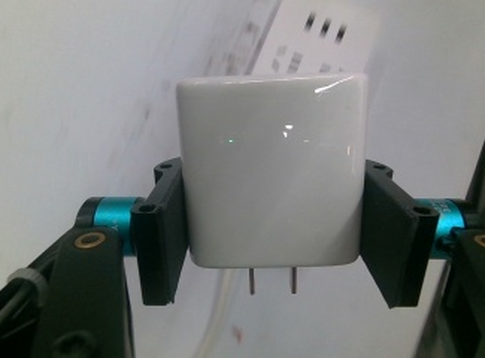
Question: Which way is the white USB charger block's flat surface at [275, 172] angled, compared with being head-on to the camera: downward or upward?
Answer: Down

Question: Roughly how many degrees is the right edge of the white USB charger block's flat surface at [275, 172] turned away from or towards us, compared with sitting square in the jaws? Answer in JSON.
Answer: {"direction": "towards", "degrees": 1}

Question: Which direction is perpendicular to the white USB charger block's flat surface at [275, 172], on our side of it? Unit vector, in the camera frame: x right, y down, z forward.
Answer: (-0.01, 0.26, -0.97)

